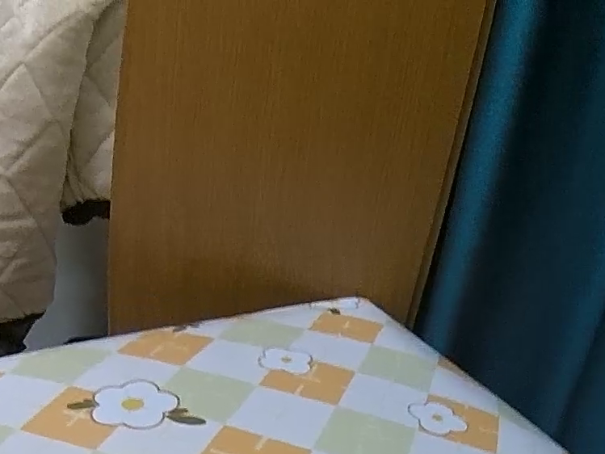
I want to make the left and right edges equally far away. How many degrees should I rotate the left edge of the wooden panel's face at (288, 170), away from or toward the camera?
Turn it 1° away from the camera
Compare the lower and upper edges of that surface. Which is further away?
The lower edge
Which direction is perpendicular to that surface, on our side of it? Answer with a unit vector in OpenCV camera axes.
[0.03, 0.27, -0.96]
